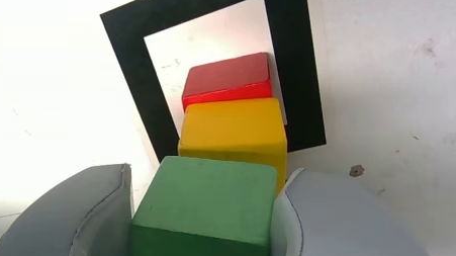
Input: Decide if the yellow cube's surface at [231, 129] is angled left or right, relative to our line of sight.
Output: Left
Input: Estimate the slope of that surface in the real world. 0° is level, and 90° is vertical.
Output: 88°
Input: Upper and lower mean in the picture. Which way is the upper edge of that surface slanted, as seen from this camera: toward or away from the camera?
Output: Away from the camera
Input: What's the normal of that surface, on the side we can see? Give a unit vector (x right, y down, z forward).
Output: x=-0.09, y=-0.87, z=-0.49
